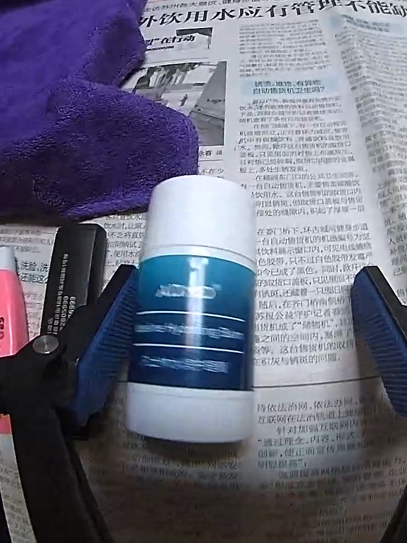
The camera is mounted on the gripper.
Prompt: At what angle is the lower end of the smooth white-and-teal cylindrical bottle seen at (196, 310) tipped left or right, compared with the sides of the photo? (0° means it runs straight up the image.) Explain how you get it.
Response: Ends: lower (193, 444); upper (203, 175)
Result: left by 2°

